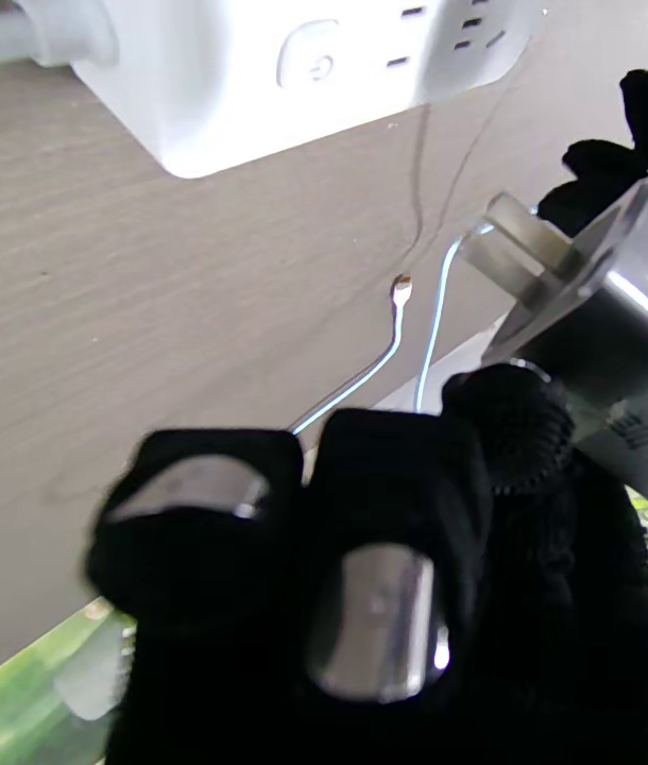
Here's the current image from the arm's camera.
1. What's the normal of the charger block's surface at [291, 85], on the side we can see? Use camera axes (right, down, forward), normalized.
[0.61, 0.74, -0.29]
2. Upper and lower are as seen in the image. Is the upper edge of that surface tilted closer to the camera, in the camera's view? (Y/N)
Y
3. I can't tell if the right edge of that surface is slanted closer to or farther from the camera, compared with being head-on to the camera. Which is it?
Farther.
